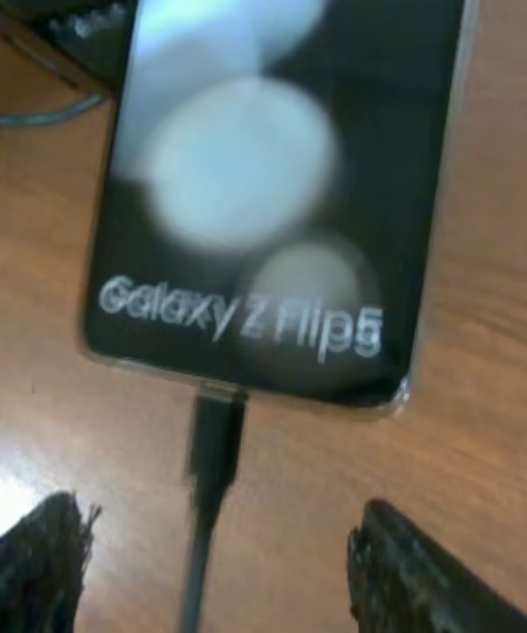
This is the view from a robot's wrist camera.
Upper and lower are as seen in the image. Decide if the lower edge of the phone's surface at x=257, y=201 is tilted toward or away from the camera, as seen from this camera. toward the camera
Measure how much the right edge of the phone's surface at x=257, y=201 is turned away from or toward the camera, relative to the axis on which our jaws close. 22 degrees toward the camera
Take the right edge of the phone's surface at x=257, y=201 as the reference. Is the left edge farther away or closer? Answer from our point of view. farther away
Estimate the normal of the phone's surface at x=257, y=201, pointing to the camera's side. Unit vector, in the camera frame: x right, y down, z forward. (-0.31, -0.09, -0.95)
